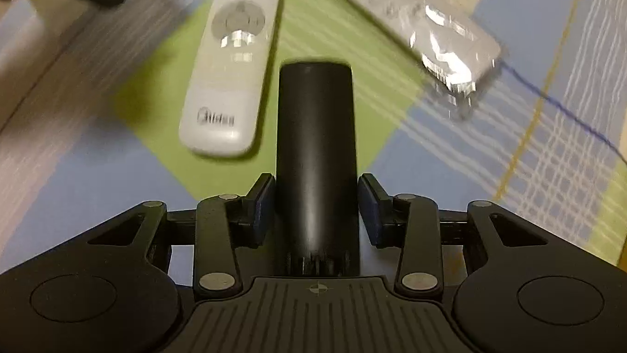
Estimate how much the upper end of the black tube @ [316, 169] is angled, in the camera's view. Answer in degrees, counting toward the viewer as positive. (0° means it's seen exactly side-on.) -13
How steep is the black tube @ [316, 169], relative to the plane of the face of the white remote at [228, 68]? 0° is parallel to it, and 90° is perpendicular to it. 0°
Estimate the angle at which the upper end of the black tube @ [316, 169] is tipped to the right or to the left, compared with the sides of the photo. 3° left
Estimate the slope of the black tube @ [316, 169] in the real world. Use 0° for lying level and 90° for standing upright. 1°
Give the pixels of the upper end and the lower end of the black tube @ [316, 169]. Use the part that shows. [311, 61] and [322, 277]
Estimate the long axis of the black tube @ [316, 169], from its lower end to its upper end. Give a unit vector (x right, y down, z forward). (-0.05, -0.98, 0.18)
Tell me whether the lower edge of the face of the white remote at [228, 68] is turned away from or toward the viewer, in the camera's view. toward
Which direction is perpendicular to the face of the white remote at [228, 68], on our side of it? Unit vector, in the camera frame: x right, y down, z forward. (0.00, -0.18, -0.98)
